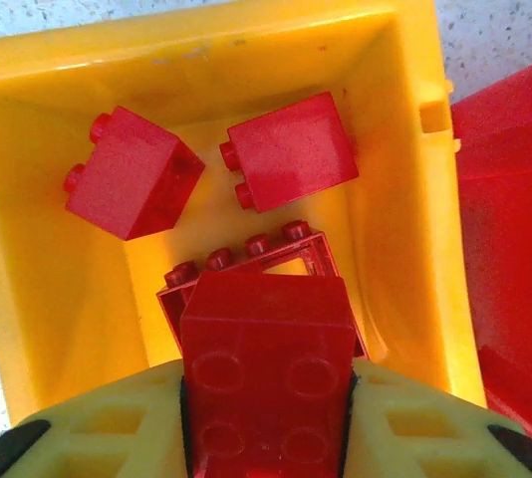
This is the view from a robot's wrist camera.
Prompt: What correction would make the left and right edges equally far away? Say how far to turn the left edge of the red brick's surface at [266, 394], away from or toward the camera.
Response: turn it 3 degrees toward the camera

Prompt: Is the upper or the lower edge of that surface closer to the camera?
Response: the upper edge

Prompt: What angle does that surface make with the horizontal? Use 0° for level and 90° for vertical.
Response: 14 degrees

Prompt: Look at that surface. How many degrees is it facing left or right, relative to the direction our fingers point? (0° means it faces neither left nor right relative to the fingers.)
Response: 2 degrees left

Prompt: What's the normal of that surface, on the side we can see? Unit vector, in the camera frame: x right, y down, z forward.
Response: x=-0.04, y=0.33, z=-0.94

